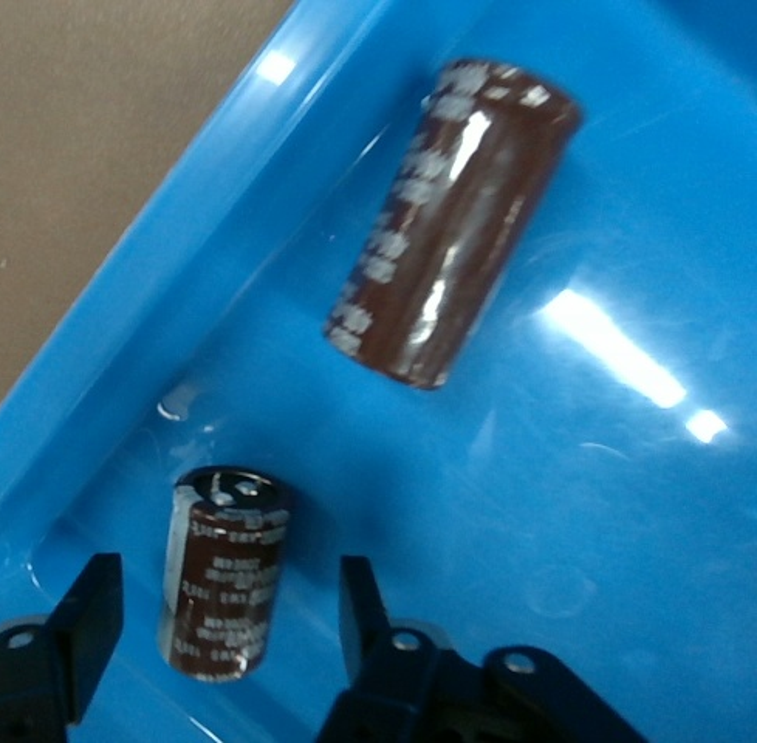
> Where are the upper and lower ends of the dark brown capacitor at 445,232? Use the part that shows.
520,68 and 381,372
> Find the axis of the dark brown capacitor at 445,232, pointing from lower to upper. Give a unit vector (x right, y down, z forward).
x=0.40, y=-0.89, z=-0.20
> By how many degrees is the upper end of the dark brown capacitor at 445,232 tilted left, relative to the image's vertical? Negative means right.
-25
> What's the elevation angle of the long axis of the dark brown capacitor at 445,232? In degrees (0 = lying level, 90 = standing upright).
1 degree.
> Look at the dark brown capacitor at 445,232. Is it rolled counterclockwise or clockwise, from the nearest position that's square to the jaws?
Clockwise.
